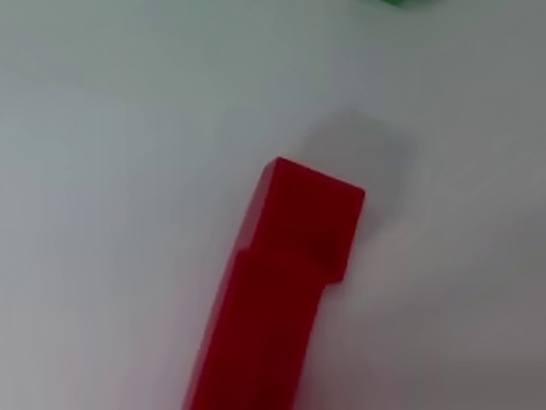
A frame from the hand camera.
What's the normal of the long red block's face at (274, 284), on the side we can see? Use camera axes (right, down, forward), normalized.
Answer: x=0.14, y=-0.04, z=-0.99
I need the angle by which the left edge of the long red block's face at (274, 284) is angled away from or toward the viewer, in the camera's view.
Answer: Toward the viewer by 8°
